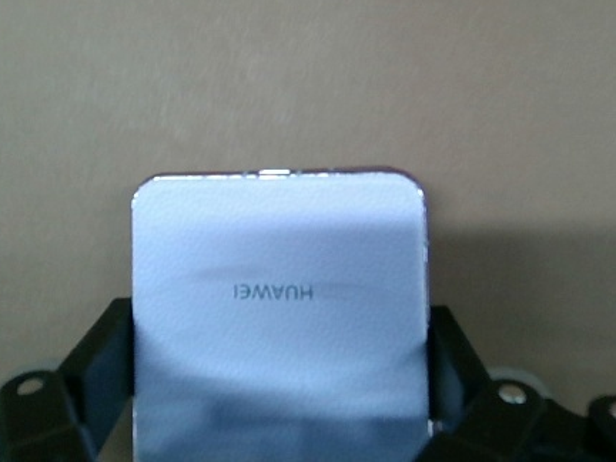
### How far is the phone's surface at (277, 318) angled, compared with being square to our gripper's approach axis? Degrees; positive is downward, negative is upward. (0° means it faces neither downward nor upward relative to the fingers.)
-13

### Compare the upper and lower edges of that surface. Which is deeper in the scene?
The lower edge.

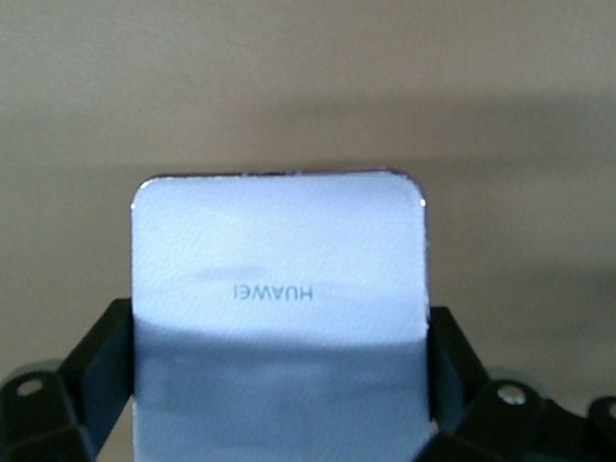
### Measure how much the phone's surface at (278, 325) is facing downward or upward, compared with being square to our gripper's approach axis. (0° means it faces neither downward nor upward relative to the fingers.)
Upward by 5 deg.

